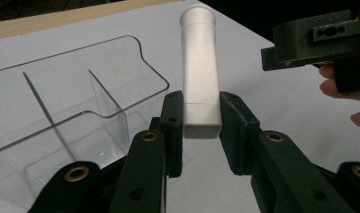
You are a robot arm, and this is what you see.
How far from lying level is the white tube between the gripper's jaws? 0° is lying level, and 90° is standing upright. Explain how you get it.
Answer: Ends: upper (196, 4); lower (203, 138)
Axis, lower to upper (right, down, forward): (0.00, -0.90, 0.43)
Up: (0.13, -0.64, -0.75)
Result: 15 degrees
